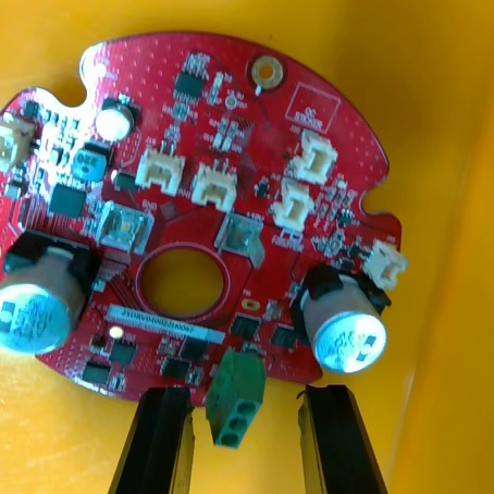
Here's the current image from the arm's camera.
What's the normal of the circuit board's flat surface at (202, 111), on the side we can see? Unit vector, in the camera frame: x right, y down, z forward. (0.10, 0.47, -0.88)
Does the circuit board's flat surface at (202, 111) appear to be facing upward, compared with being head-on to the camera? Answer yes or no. No.
